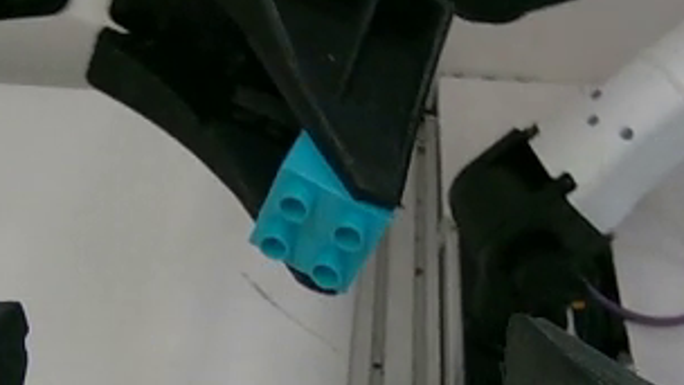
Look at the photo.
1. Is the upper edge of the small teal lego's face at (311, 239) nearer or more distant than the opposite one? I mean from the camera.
nearer
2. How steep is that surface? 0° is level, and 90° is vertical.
82 deg
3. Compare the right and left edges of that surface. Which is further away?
left
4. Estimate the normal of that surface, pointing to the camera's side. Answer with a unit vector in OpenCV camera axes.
(-0.29, 0.52, -0.80)
